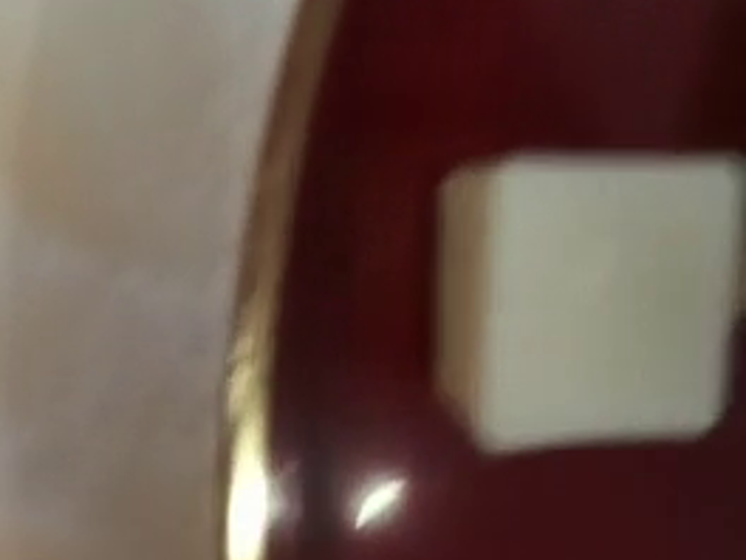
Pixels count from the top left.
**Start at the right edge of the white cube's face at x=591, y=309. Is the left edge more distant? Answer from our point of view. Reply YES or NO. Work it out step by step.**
Normal (right, down, forward): [0.38, 0.10, -0.92]
Result: NO

